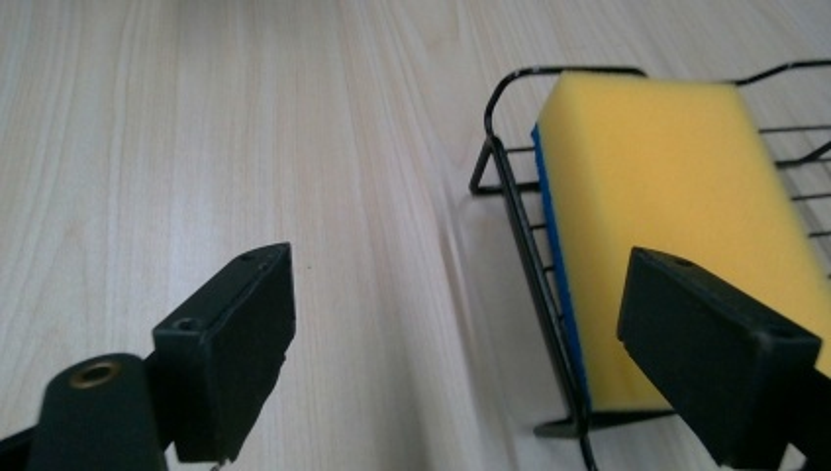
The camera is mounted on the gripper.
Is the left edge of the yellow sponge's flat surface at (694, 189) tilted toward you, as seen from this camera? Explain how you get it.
Normal (right, down, forward): [0.08, -0.41, -0.91]
Result: Yes.
